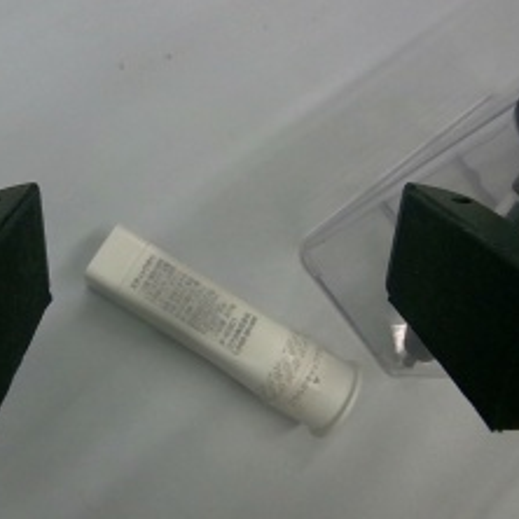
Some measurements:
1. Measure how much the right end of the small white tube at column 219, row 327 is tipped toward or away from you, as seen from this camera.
away from me by 7 deg
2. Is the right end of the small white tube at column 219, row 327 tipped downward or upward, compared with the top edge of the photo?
downward
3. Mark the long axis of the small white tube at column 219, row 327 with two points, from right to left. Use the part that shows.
column 347, row 412 and column 101, row 248
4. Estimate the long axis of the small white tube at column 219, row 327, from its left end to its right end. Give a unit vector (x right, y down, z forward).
x=0.83, y=0.55, z=0.10
